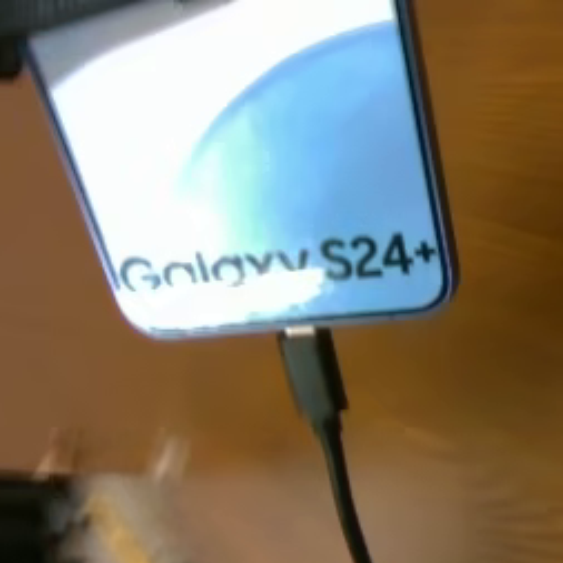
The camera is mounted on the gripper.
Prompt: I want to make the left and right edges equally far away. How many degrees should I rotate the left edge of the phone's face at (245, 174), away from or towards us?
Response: turn it 25 deg towards us

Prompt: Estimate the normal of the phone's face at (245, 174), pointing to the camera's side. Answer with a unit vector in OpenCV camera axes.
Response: (-0.38, 0.27, -0.89)

